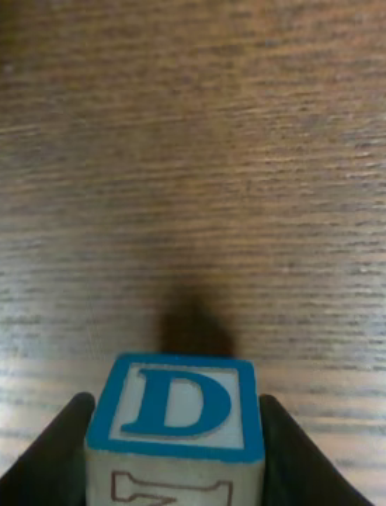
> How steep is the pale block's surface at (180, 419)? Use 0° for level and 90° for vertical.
87°
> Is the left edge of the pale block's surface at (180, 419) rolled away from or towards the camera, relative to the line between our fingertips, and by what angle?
1° towards
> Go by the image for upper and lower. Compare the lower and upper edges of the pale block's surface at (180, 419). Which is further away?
Upper
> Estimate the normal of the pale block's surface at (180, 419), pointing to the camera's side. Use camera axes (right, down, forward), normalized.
(0.04, -0.92, -0.39)
